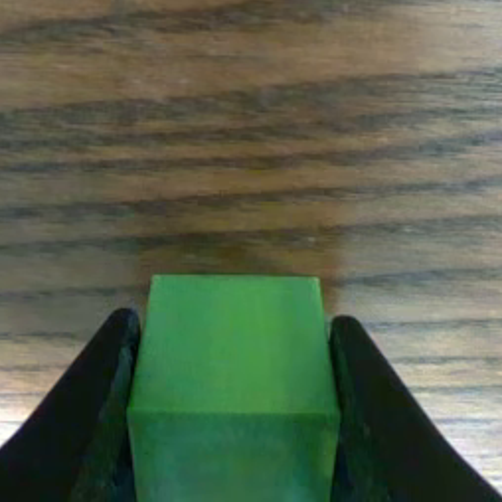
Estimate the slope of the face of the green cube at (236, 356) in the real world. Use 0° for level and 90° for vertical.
83°

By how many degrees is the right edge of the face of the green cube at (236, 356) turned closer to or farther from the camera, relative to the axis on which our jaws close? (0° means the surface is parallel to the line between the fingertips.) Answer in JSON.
{"direction": "closer", "degrees": 1}

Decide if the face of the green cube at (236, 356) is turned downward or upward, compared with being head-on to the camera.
up

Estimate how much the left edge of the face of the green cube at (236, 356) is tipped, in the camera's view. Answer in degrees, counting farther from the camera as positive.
-1

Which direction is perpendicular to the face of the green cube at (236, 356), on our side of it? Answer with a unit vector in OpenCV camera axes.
x=0.03, y=-0.74, z=-0.67

